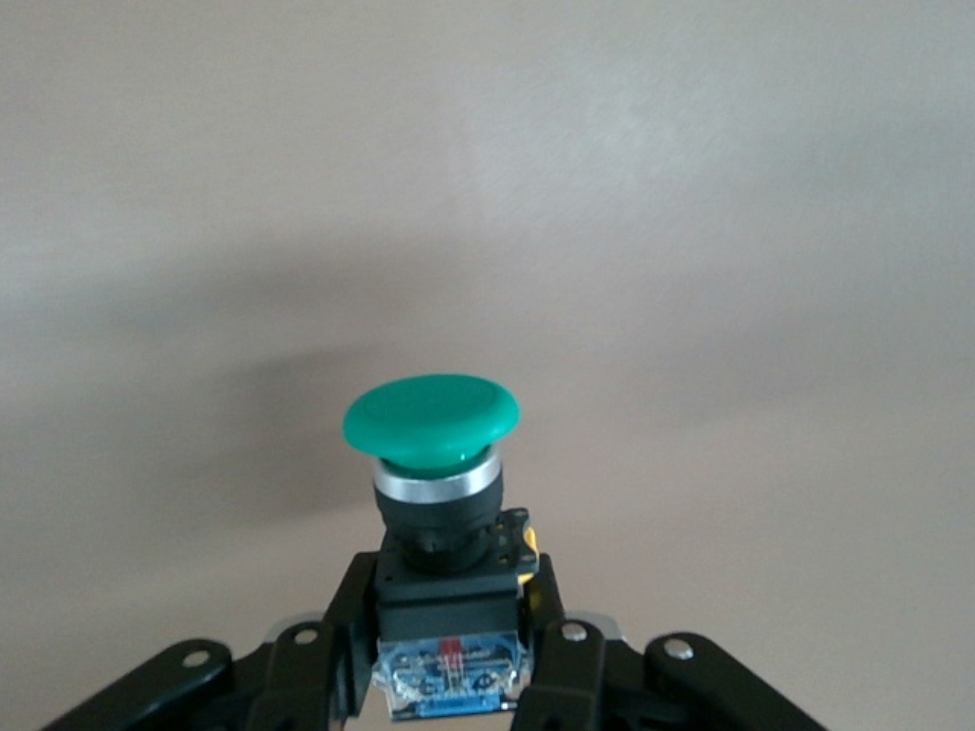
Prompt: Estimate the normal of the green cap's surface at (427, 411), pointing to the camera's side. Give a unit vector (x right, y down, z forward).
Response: x=-0.05, y=-0.91, z=-0.41

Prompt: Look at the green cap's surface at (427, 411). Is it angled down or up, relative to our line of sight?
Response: Up

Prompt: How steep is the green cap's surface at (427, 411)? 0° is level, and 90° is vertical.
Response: 81°

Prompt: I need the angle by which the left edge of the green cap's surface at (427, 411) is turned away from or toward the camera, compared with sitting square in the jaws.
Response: 2° away from the camera

